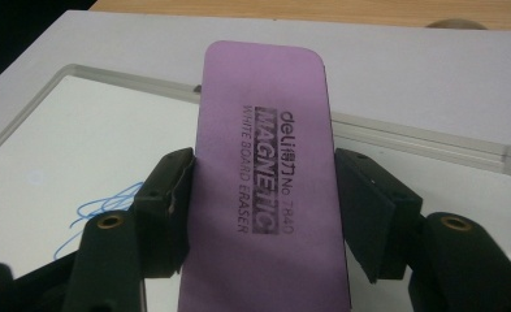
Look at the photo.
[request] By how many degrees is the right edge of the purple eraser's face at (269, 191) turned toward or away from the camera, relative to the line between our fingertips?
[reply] 1° away.
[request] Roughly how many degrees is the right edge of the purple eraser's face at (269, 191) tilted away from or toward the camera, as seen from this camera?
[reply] 8° away.
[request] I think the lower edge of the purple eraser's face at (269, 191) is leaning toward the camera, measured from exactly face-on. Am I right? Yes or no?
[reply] Yes.
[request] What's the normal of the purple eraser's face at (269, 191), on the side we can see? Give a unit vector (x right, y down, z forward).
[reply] (0.09, -0.39, -0.92)
